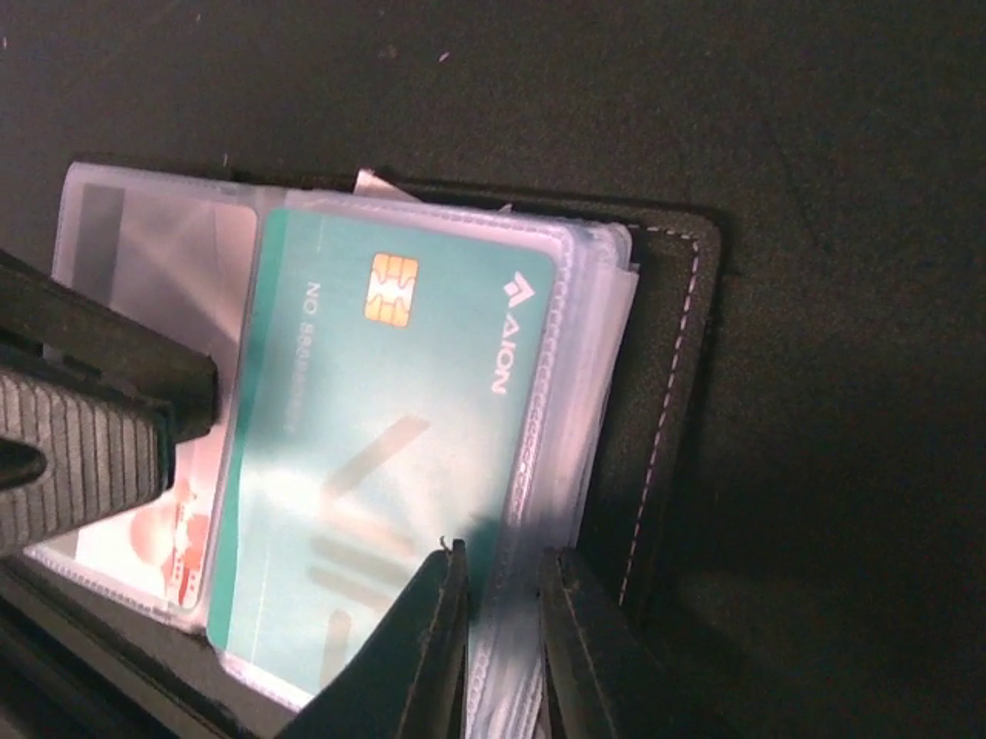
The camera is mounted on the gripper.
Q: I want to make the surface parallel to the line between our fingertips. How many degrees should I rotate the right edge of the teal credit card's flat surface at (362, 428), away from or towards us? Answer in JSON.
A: {"turn": "away", "degrees": 19}
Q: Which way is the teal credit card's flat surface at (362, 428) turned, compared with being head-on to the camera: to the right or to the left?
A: Left.
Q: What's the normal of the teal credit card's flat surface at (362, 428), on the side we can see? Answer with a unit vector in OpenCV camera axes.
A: [-0.34, 0.05, -0.94]
